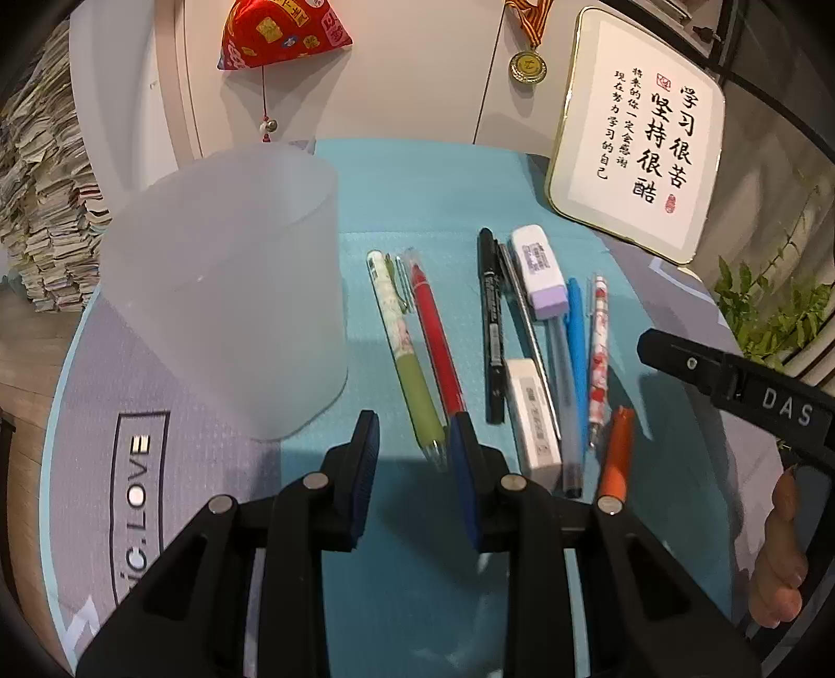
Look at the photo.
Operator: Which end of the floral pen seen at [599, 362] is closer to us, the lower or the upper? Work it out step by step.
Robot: Ends: upper [598, 276]; lower [592, 449]
Axis, lower to upper (right, down, forward): x=0.36, y=-0.75, z=0.56
Result: lower
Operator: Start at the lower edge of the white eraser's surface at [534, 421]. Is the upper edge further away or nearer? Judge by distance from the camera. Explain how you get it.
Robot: Normal (right, down, forward): x=0.12, y=-0.58, z=-0.81
Result: further away
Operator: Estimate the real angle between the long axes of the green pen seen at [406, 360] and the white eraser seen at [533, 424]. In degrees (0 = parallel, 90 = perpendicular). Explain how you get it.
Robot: Ends: upper [371, 250]; lower [441, 469]
Axis, lower to upper (right, down, forward): x=-0.29, y=-0.83, z=0.48
Other ends: upper [519, 356]; lower [545, 492]
Other axis, lower to upper: x=-0.04, y=-0.83, z=0.56
Result: 15°
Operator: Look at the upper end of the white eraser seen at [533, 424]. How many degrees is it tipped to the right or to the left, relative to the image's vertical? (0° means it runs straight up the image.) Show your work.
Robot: Ends: upper [519, 356]; lower [545, 492]
Result: 11° left
